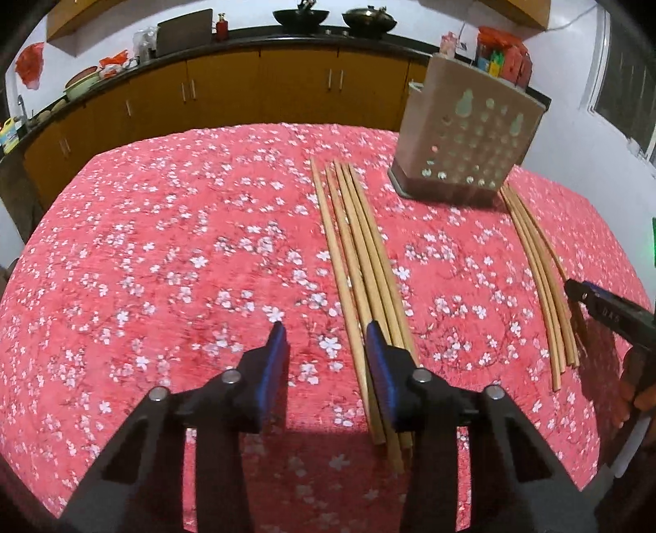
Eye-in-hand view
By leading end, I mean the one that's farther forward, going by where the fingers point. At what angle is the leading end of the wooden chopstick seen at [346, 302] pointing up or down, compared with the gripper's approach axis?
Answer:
38 deg up
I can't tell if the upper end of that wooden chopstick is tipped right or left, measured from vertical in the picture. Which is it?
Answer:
Left
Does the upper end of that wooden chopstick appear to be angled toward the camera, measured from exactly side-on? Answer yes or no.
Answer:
No
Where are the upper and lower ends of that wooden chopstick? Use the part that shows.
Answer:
[311, 159] and [378, 444]
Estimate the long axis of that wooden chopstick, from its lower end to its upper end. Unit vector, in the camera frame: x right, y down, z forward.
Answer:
[-0.16, -0.79, 0.59]
